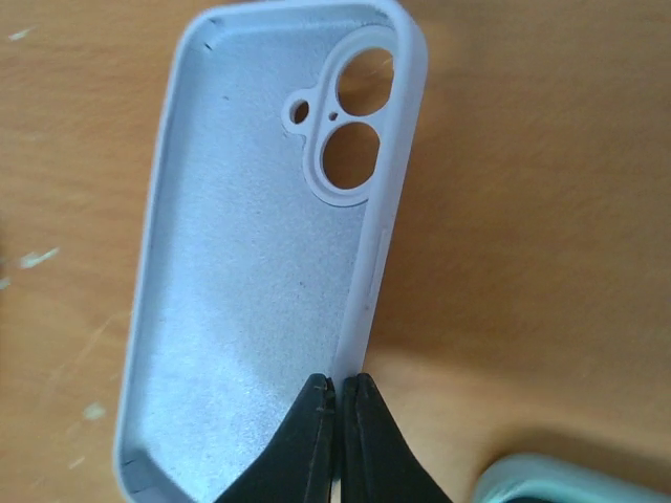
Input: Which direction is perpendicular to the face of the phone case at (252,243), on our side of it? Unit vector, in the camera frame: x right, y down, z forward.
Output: [-0.38, 0.02, -0.92]
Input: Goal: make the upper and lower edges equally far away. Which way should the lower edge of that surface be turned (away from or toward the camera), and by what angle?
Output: 0°
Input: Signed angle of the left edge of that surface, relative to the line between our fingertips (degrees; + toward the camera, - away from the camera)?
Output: -21
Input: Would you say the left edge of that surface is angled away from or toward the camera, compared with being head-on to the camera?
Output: away
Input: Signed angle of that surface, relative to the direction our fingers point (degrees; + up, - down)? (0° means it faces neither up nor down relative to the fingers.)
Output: 27
